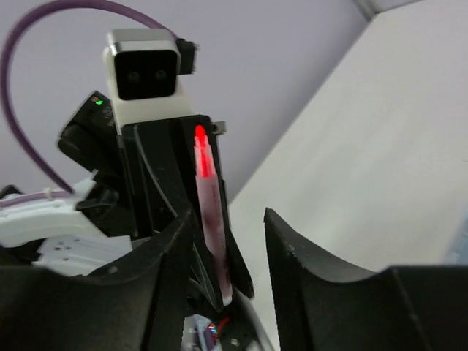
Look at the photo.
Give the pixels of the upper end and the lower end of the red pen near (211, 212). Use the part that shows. (197, 125) and (227, 305)
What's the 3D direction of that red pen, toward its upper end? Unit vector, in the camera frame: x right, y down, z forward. [-0.14, -0.97, -0.18]
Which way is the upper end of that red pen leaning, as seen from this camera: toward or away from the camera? toward the camera
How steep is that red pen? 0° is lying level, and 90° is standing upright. 45°
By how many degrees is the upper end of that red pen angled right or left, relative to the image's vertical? left by 9°
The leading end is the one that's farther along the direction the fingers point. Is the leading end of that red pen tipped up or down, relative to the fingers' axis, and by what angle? up by 51°
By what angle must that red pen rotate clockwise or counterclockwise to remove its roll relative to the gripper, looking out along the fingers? turn it clockwise by 10°
